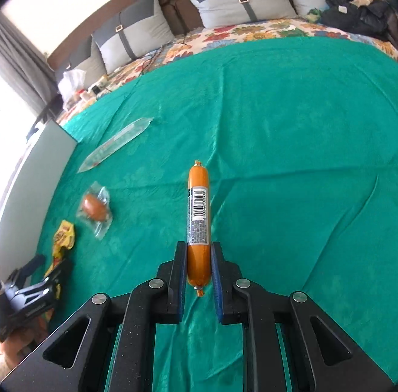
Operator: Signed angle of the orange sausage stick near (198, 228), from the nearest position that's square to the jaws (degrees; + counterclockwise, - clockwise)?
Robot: 0
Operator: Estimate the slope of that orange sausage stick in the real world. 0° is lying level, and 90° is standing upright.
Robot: 0°
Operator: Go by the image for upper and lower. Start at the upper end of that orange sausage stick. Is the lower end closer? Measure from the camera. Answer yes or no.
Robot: yes
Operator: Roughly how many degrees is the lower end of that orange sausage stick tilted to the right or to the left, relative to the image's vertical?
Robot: 0°
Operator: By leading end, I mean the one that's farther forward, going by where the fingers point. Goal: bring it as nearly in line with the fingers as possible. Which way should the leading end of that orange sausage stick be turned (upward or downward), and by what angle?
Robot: turn it 47° down
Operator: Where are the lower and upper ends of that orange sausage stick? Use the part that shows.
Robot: (198, 296) and (198, 160)
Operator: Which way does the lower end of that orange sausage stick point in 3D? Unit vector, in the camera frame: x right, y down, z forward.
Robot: (0.00, 0.87, -0.49)
